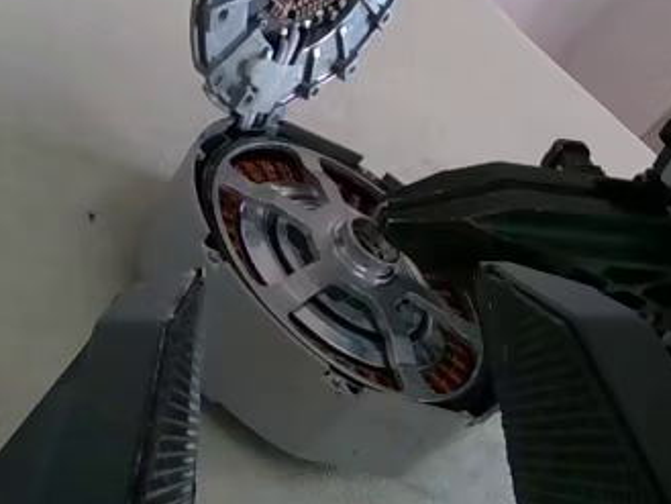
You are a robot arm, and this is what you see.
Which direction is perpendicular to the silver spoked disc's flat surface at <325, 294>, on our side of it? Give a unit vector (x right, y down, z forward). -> (0.50, -0.67, -0.55)
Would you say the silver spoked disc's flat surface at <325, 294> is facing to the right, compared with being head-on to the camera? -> yes
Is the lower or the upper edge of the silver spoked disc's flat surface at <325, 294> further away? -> upper
